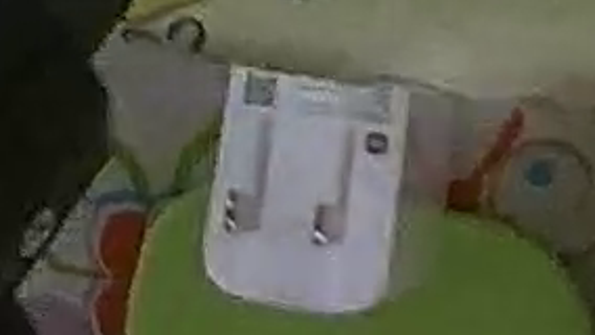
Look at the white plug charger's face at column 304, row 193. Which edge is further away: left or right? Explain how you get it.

Normal (right, down, forward): [-0.25, -0.06, -0.97]
Result: left

